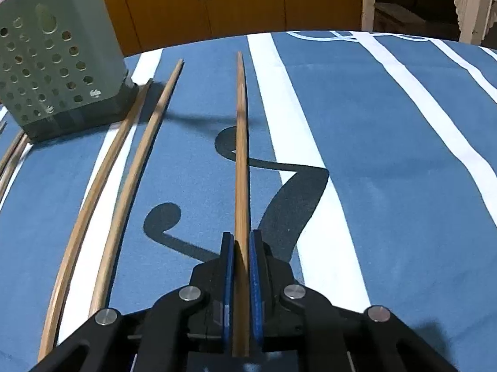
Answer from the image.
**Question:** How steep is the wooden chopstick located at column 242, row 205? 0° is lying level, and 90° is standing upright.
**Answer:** 2 deg

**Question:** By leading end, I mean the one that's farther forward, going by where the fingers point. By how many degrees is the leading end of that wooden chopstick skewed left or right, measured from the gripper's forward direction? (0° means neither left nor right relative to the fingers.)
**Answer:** 0 deg

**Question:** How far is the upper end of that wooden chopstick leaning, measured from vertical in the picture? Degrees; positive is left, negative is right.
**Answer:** 0

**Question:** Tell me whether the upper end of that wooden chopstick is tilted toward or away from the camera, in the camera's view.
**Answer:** Away

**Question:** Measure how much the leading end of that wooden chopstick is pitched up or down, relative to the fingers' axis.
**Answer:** 33 deg up

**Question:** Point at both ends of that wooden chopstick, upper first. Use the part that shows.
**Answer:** column 241, row 52 and column 242, row 356

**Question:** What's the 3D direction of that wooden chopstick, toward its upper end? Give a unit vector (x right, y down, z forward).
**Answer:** (-0.02, -0.78, 0.63)

